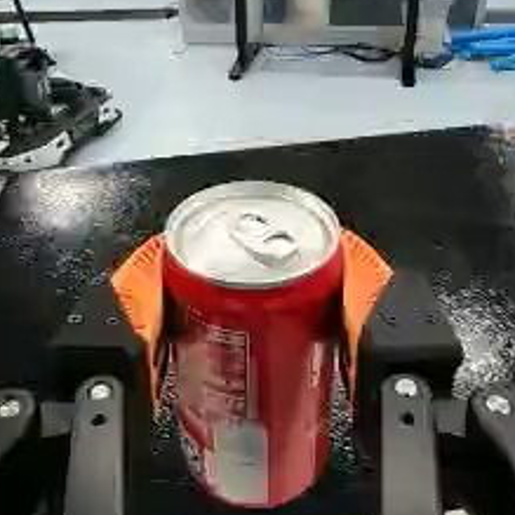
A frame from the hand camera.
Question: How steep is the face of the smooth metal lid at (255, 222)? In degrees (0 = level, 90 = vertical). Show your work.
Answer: Normal (right, down, forward): (0.01, -0.75, -0.67)
Up: (-0.02, -0.79, -0.62)
Result: 4°

